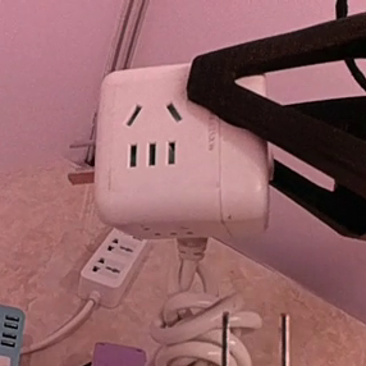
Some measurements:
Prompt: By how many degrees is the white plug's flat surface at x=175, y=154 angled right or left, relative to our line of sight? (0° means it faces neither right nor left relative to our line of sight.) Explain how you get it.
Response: Normal (right, down, forward): [-0.22, -0.21, -0.95]
Result: Left by 14 degrees

